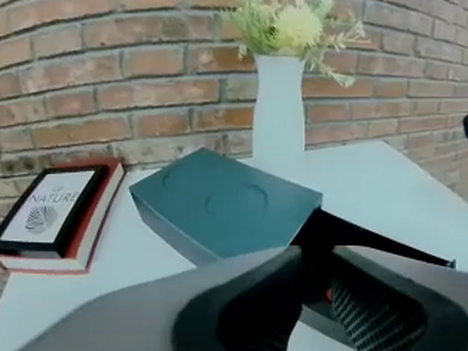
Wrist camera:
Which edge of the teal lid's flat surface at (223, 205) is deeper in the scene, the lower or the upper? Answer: the upper edge
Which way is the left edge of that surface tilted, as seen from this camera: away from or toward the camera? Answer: away from the camera
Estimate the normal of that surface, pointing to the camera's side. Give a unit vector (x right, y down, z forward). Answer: (-0.10, -0.80, -0.59)
